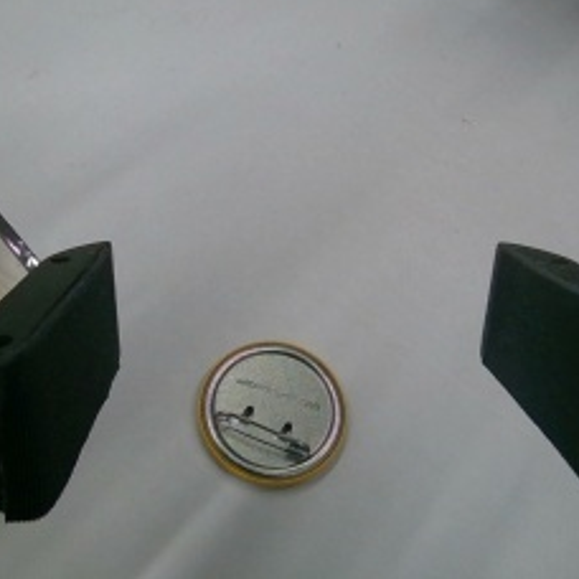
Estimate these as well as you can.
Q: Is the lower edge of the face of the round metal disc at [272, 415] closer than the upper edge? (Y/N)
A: Y
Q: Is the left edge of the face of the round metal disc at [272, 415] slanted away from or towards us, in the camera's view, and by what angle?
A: 7 deg towards us
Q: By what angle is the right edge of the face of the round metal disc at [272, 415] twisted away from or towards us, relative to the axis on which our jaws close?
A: 6 deg away from us
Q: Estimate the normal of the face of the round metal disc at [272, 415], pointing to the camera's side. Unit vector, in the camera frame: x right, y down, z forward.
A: x=0.14, y=-0.56, z=-0.82
